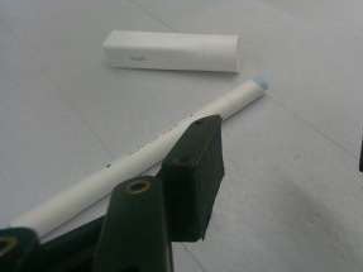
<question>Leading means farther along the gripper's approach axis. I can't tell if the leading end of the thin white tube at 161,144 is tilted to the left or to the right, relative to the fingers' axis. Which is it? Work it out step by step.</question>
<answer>Ends: right 263,78; left 18,235
Axis, left to right (right, down, forward): x=0.82, y=-0.55, z=0.12
Fingers: x=0.28, y=-0.36, z=0.89
Result: Right.</answer>
